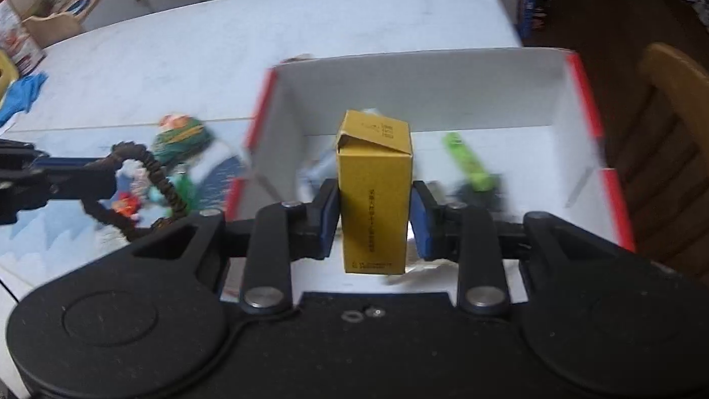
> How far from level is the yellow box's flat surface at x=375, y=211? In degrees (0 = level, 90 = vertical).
61 deg
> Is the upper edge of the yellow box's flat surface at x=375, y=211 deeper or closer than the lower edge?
closer
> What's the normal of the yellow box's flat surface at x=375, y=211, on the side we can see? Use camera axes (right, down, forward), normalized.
(-0.03, 0.57, -0.82)
